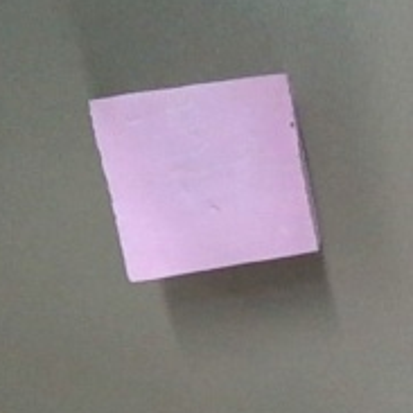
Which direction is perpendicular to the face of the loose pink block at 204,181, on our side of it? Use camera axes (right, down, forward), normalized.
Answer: x=-0.14, y=0.02, z=-0.99
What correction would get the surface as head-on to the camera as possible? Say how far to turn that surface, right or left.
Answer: Turn it 8 degrees right.
